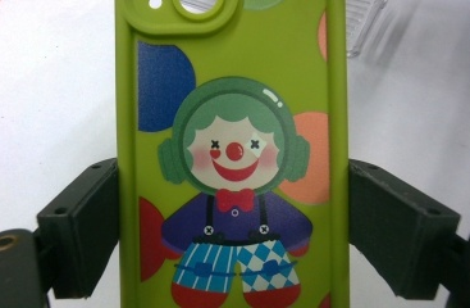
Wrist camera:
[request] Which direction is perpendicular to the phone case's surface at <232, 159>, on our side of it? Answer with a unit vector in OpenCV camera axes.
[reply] (0.11, 0.00, -0.99)
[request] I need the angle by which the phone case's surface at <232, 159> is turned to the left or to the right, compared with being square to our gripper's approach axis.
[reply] Right by 1°.
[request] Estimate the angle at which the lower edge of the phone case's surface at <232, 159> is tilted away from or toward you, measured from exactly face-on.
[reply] Away by 1°.
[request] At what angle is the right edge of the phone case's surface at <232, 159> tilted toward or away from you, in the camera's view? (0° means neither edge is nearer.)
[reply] Away by 6°.
